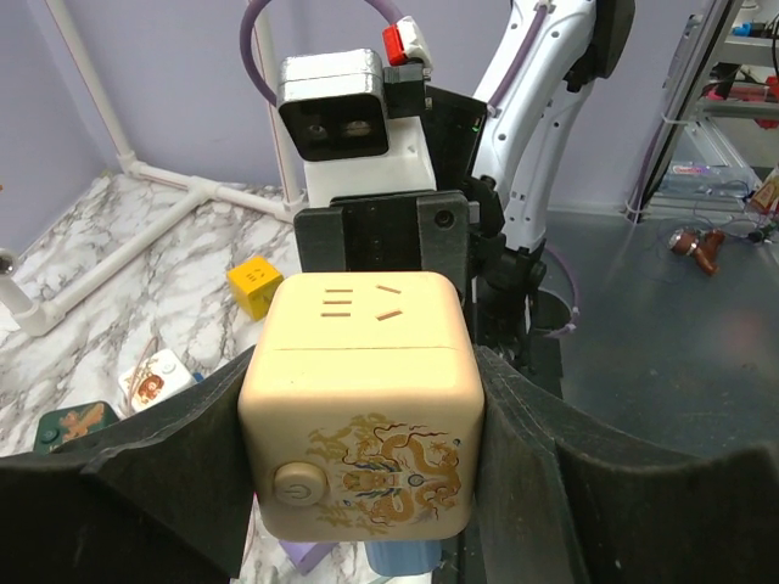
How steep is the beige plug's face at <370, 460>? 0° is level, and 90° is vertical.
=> 72°
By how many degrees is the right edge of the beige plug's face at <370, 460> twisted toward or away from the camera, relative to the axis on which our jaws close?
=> 0°
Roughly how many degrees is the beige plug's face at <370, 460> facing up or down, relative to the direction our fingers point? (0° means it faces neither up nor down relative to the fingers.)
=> up by 22°
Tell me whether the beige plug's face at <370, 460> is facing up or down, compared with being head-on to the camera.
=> down
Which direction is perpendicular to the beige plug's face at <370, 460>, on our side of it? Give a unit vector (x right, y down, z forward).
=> [0.00, 0.47, -0.89]
